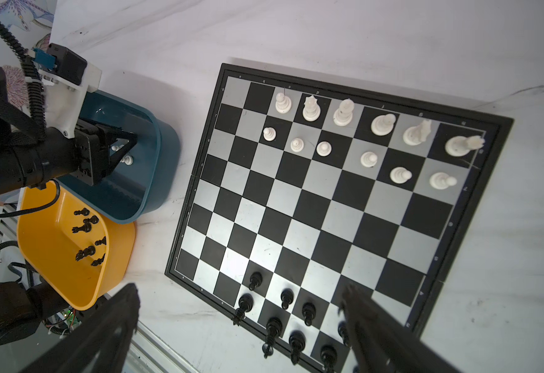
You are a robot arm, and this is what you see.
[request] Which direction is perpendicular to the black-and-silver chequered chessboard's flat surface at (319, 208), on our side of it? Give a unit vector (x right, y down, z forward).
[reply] [-0.21, 0.04, -0.98]
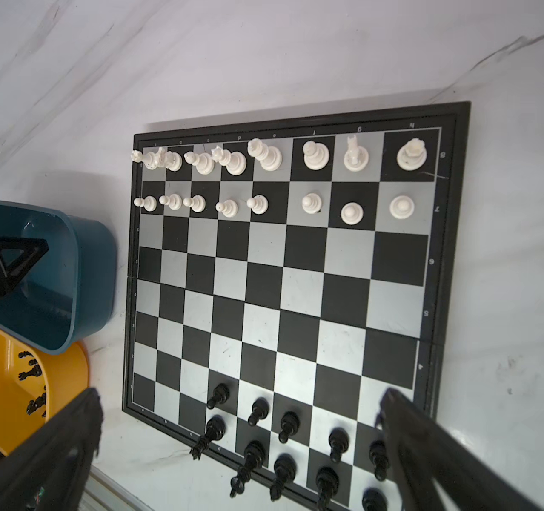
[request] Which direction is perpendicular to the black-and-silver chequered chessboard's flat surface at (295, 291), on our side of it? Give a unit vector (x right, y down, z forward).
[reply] [-0.35, 0.06, -0.93]
